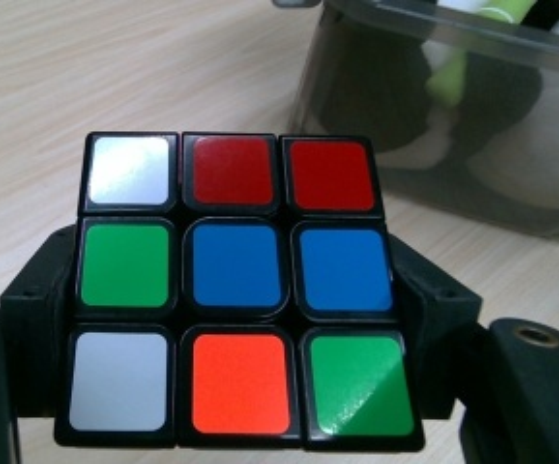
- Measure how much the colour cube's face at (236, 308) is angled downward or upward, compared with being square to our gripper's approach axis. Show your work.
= Normal (right, down, forward): (0.18, -0.41, -0.89)
Fingers: (-0.22, -0.30, 0.93)
Result: 42 deg up.
